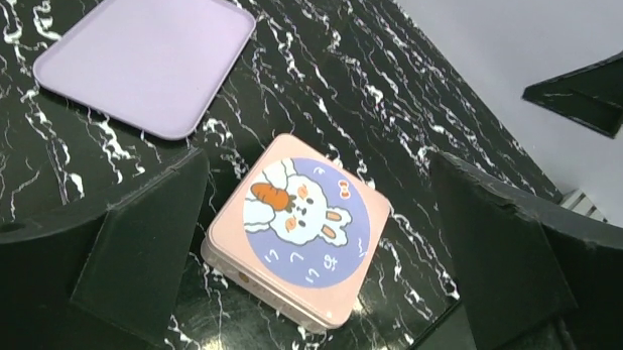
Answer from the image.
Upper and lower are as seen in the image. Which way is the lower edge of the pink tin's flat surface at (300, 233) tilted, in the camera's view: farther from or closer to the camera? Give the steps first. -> Normal (right, down, forward): [0.34, -0.46, -0.82]
Result: Closer to the camera
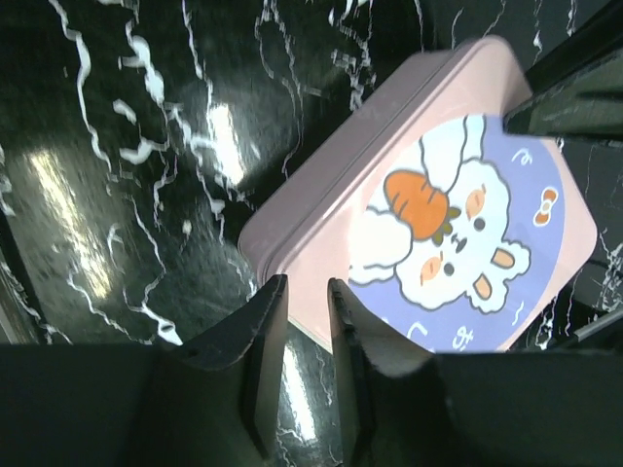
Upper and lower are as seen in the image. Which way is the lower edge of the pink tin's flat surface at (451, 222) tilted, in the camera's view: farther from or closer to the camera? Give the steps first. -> Normal (right, down, forward): [0.34, 0.27, -0.90]
Result: Farther from the camera
